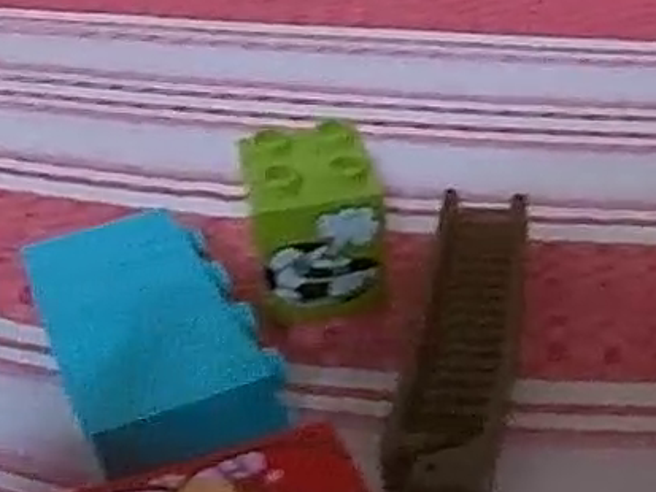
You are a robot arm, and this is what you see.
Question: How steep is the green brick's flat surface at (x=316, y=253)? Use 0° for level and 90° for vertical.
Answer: 88°

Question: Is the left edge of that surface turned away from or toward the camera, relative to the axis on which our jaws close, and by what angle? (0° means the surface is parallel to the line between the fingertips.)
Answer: toward by 12°

